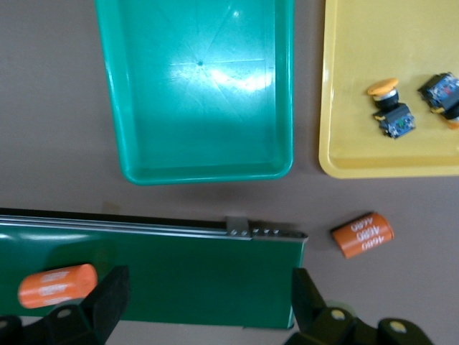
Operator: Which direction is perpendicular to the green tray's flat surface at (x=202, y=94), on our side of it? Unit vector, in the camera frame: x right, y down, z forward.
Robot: (-0.01, 0.26, -0.97)
